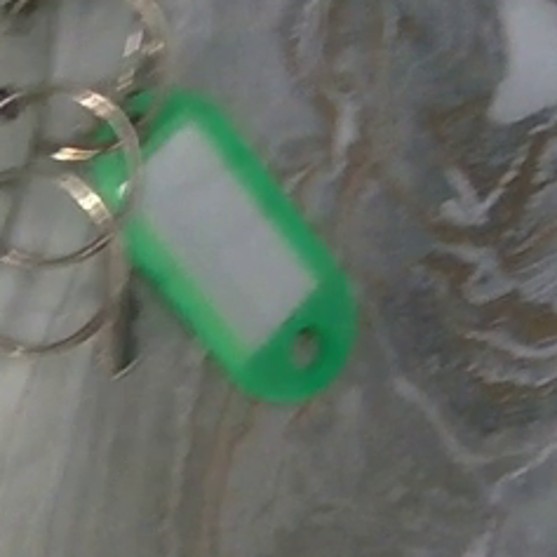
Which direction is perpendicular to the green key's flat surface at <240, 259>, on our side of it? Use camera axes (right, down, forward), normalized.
[0.54, -0.06, -0.84]
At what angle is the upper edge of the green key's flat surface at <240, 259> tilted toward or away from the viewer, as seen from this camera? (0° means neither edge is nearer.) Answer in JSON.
{"direction": "away", "degrees": 5}
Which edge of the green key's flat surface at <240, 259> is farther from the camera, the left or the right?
Right.
